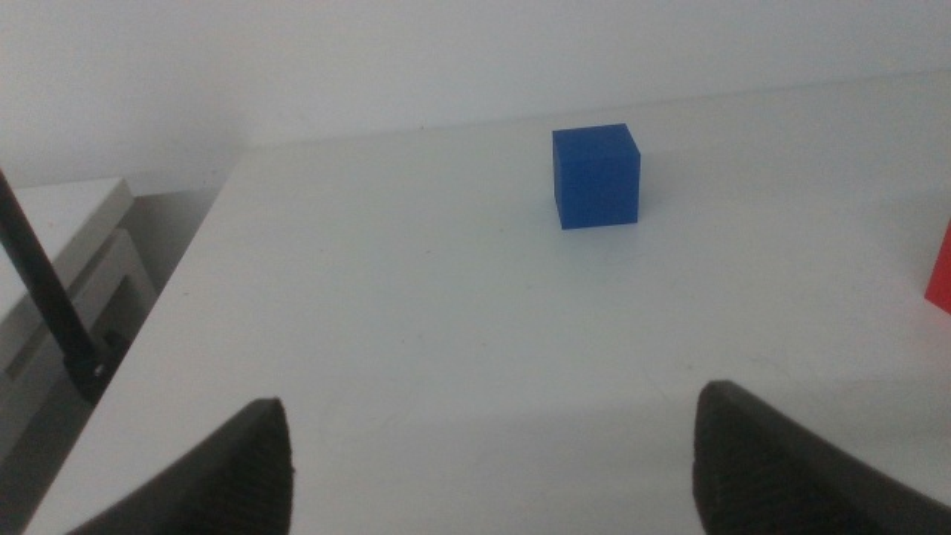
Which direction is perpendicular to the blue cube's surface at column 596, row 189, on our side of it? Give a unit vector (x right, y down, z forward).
x=-0.06, y=0.62, z=-0.78
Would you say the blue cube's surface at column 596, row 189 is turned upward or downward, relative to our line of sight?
down
